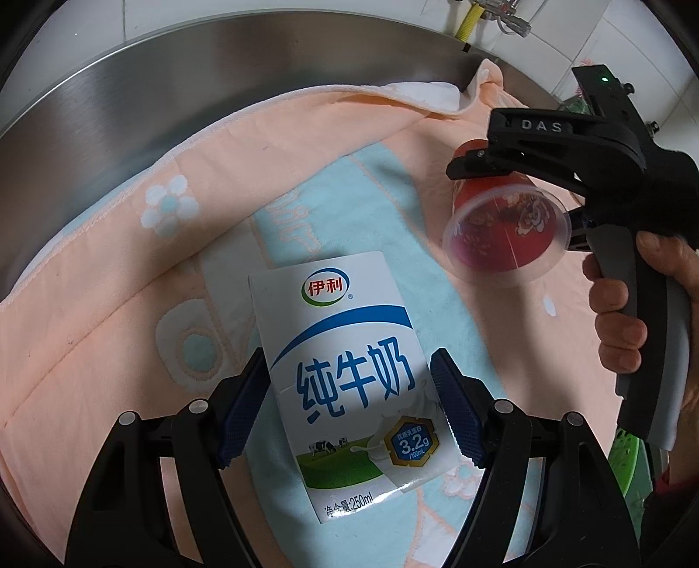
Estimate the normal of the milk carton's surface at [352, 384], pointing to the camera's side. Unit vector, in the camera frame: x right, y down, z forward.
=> (0.15, -0.39, -0.91)
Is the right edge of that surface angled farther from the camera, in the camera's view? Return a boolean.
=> True
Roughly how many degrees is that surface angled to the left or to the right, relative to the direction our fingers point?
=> Right by 11°
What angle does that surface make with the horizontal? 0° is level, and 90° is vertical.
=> 5°
